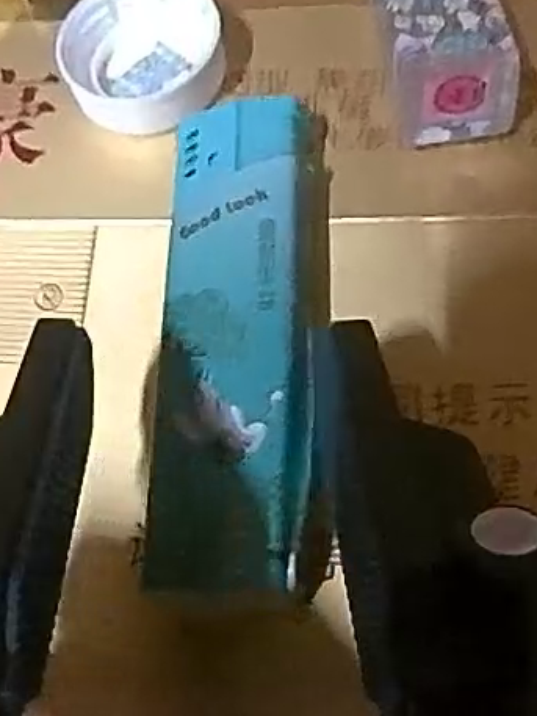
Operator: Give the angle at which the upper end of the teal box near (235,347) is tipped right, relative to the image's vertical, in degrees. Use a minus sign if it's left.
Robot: 2
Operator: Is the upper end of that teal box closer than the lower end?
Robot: no
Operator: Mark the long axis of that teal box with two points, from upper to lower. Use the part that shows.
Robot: (244,95) and (225,598)
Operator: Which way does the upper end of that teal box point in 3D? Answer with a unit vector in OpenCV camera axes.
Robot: (0.02, -0.94, 0.35)
